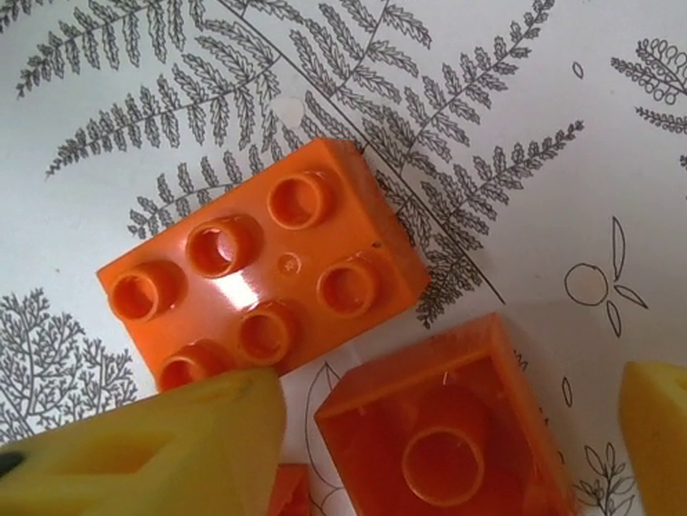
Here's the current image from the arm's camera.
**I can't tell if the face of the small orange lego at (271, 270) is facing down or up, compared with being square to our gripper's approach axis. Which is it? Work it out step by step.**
Normal (right, down, forward): (-0.29, 0.18, -0.94)
Fingers: (0.16, -0.54, 0.83)
Result: up

